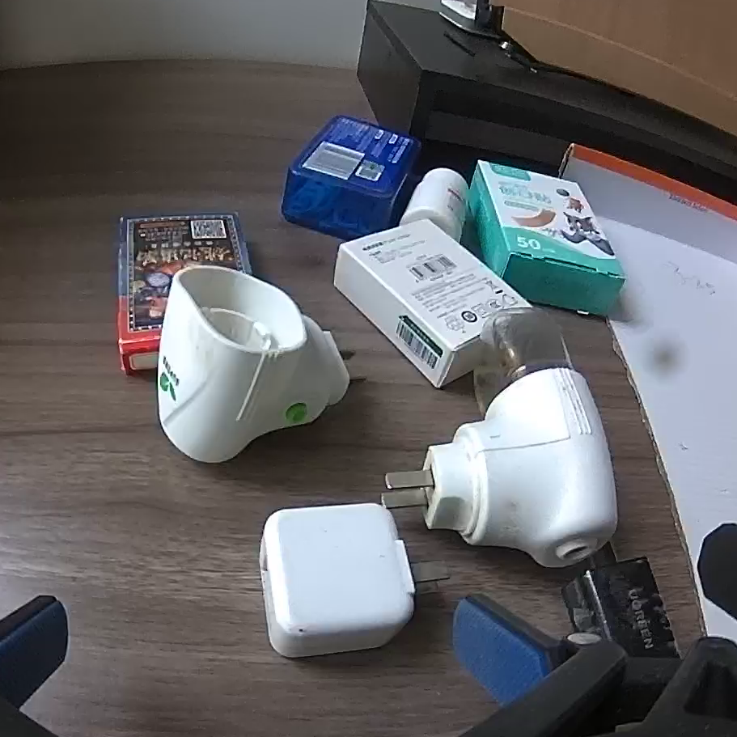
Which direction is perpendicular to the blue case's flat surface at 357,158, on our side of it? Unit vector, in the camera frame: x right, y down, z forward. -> (0.22, -0.64, -0.73)
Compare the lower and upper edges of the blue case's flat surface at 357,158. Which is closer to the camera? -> lower
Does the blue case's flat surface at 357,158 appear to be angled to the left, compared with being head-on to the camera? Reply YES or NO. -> NO
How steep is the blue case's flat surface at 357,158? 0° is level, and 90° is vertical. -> 2 deg
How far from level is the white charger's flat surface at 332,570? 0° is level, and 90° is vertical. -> 3 deg
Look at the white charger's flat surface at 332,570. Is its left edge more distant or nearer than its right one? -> nearer
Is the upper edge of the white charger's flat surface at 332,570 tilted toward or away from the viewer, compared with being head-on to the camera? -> away
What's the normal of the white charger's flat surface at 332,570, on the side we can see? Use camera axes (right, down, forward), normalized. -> (0.19, -0.63, -0.75)
